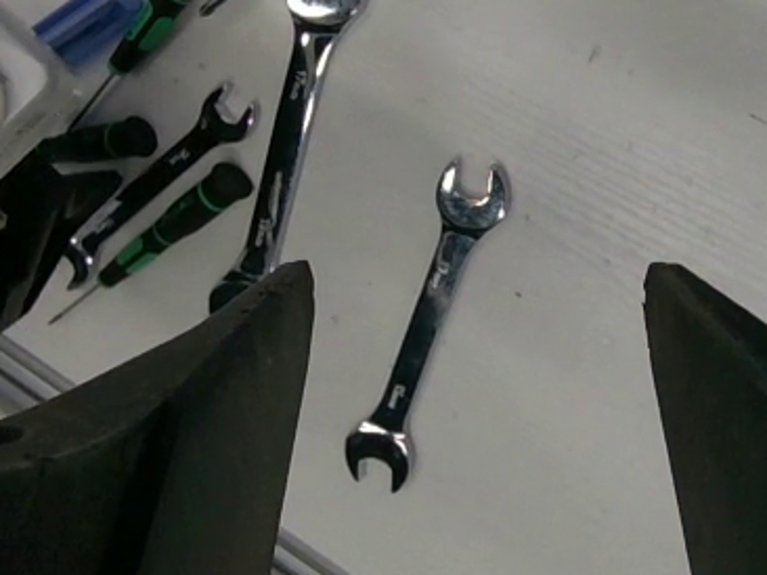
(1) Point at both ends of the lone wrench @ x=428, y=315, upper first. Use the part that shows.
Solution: x=486, y=159 and x=366, y=482
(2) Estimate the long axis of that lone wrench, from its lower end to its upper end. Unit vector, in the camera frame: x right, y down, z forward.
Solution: [0.29, -0.84, -0.46]
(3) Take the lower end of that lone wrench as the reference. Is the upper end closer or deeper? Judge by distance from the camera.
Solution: Closer.
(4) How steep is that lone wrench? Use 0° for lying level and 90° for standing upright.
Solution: 0°.
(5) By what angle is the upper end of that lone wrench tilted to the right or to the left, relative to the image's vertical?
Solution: Right by 20°.
